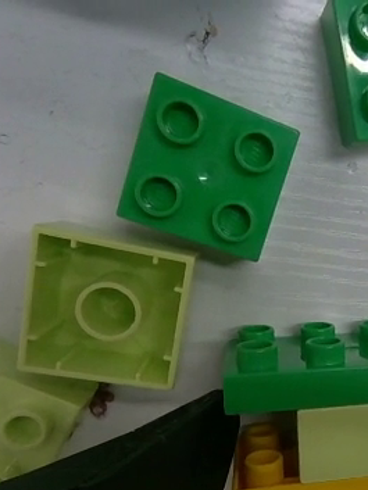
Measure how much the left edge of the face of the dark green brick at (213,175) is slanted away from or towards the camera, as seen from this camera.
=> 3 degrees away
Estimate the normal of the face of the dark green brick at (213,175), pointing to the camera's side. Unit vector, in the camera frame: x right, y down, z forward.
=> [-0.10, 0.06, -0.99]
